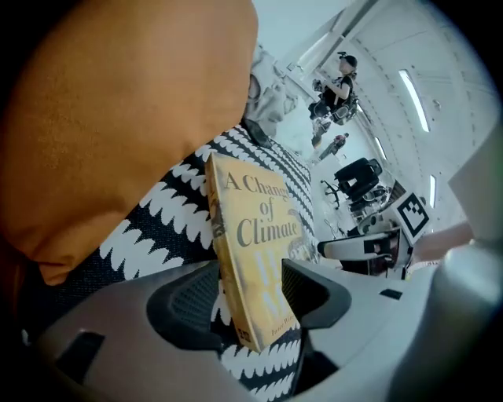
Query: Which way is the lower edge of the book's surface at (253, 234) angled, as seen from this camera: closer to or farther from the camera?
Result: closer to the camera
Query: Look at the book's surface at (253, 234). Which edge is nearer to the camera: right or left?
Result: the left edge
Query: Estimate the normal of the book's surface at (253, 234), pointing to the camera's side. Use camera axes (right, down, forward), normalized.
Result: [0.58, -0.47, -0.67]
